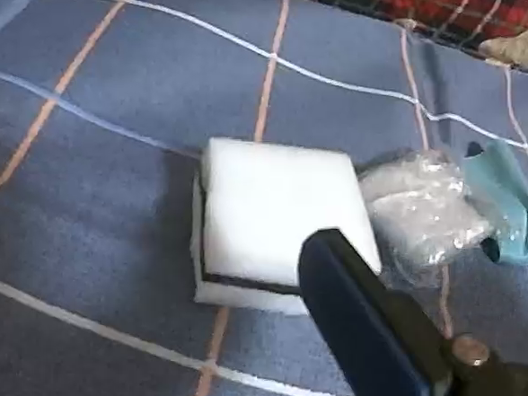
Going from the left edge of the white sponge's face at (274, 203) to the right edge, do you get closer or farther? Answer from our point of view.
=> farther
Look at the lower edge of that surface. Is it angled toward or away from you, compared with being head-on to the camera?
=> toward me
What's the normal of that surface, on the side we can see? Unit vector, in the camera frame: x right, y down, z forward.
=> (0.32, -0.59, -0.74)
